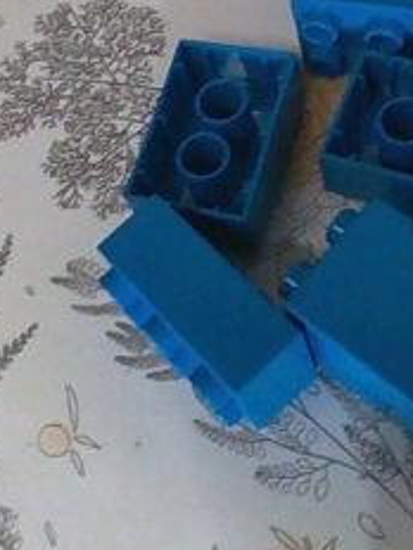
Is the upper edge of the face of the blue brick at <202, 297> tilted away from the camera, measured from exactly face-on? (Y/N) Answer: Y
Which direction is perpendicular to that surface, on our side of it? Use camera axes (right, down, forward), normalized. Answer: x=-0.18, y=-0.36, z=-0.91
